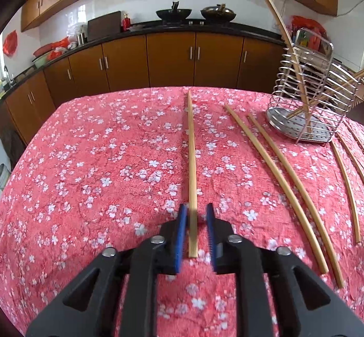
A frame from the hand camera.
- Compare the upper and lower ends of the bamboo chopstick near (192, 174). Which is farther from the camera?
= The upper end
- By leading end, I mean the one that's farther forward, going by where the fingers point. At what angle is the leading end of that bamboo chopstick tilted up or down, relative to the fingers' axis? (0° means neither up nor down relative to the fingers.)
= Up by 35°
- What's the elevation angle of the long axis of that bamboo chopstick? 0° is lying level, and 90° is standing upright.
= 1°
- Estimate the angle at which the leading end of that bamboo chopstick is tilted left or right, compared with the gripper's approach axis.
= Left by 2°
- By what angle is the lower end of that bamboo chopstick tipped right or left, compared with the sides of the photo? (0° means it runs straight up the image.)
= Right by 2°
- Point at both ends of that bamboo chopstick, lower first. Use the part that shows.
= (194, 258) and (190, 91)
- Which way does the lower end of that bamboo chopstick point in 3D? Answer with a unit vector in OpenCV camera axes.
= (-0.02, 0.77, -0.64)
